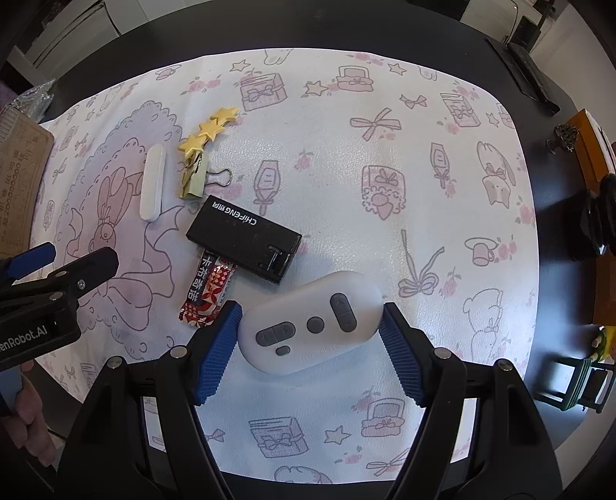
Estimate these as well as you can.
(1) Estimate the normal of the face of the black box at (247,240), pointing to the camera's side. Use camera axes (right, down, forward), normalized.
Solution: (0.02, -0.14, -0.99)
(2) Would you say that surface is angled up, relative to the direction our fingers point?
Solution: Yes
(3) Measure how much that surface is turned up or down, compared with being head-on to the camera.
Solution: Up by 10 degrees
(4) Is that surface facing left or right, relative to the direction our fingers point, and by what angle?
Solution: Right by 1 degree
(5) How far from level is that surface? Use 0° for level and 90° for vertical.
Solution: 2 degrees
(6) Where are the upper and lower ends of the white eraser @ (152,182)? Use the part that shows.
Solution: (157,144) and (149,221)
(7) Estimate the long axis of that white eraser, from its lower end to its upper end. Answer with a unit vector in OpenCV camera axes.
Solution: (-0.12, -0.99, 0.11)
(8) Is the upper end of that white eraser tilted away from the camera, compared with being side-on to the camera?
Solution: Yes
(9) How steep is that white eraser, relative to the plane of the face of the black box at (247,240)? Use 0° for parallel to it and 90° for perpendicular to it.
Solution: 2 degrees
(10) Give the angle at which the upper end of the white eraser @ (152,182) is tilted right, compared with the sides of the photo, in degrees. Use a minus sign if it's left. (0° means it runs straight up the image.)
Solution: 6
